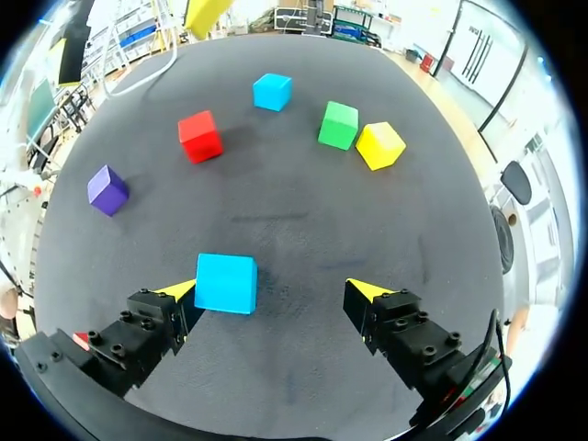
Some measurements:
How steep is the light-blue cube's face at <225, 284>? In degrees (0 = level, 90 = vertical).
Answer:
2 degrees
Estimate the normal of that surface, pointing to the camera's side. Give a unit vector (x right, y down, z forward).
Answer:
x=0.12, y=-0.35, z=-0.93
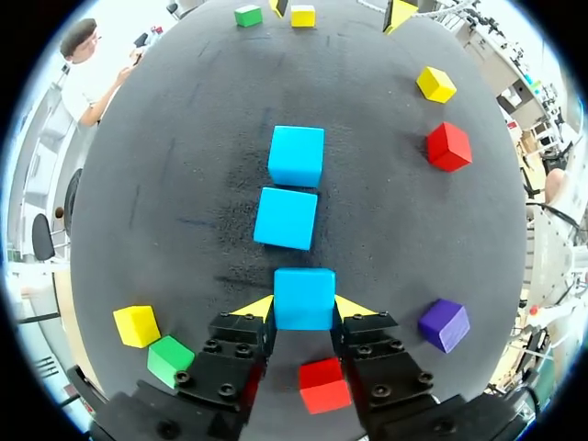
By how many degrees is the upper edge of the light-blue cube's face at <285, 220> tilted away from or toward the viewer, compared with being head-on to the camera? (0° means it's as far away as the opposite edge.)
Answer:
away by 8 degrees
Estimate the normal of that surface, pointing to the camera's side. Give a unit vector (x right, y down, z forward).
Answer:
x=-0.02, y=-0.14, z=-0.99
